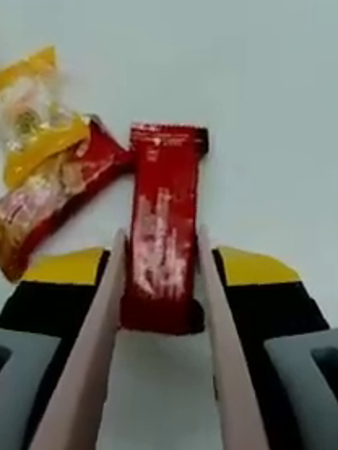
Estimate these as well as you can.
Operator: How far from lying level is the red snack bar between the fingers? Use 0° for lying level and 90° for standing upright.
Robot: 0 degrees
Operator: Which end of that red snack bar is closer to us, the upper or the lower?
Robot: Lower
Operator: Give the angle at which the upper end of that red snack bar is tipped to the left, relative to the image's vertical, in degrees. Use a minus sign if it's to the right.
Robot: -4
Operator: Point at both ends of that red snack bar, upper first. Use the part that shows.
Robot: <167, 125> and <154, 333>
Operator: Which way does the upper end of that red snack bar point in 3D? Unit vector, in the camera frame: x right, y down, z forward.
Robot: [0.05, -0.97, 0.25]
